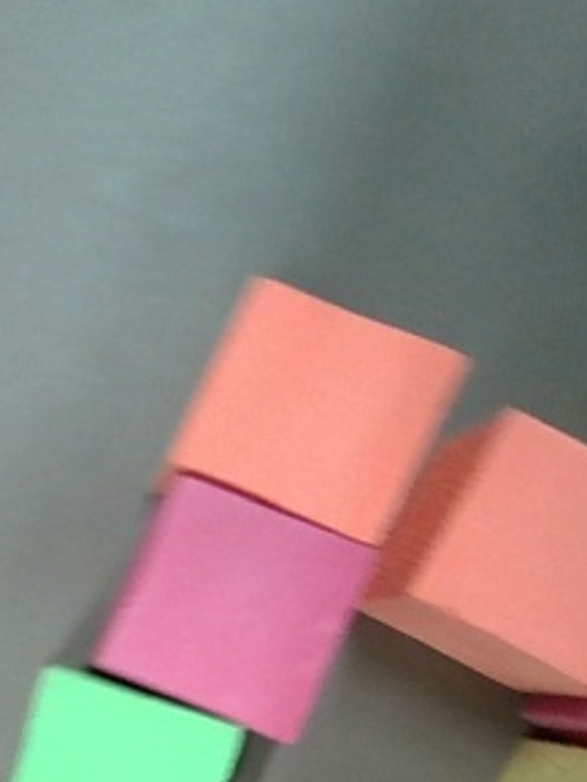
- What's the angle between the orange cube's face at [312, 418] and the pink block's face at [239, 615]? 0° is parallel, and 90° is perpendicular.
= 0 deg.
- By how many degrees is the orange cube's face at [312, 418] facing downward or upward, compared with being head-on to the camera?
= 13 deg up.
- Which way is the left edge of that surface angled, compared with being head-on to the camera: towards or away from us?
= Towards.
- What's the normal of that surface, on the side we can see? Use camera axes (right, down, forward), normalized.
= x=0.22, y=-0.24, z=-0.95
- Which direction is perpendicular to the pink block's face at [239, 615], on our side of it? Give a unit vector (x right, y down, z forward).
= x=0.22, y=-0.24, z=-0.95
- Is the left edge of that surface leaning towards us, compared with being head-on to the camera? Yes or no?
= Yes.
